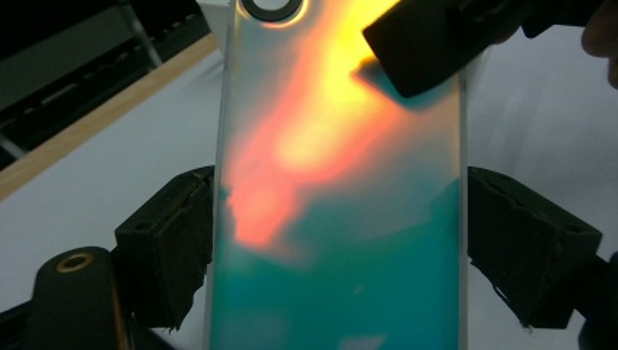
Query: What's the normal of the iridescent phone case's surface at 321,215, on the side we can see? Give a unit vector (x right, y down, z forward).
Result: [-0.01, -0.09, -1.00]
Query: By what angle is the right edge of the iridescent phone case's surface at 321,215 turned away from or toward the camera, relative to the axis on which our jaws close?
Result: Toward by 1°
